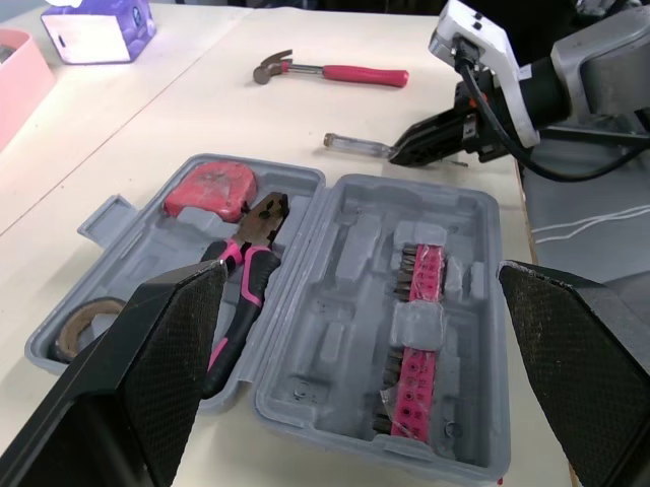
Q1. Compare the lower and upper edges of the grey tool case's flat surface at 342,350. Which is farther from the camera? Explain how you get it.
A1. Normal (right, down, forward): [0.01, -0.68, -0.74]
Result: the upper edge

